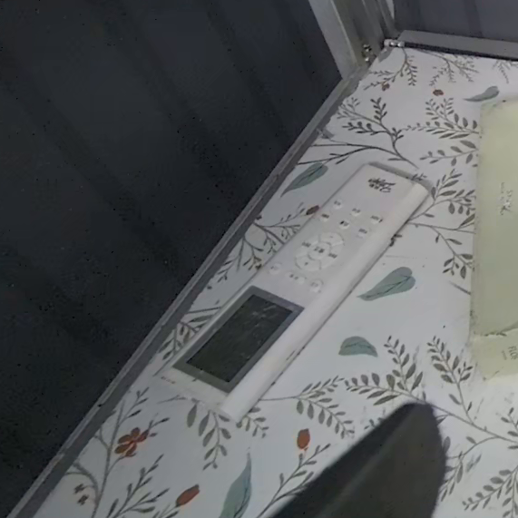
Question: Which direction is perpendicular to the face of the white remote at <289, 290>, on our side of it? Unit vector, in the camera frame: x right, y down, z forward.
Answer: (-0.36, -0.57, -0.73)

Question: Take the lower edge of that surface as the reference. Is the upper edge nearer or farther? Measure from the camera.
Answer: Farther.

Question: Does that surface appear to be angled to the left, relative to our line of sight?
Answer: Yes.

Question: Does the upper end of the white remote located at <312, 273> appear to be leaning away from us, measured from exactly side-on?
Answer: Yes.

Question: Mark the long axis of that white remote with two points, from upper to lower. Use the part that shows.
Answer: <403, 168> and <200, 402>

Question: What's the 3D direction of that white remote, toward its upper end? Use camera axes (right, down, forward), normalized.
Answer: (0.62, -0.74, 0.27)

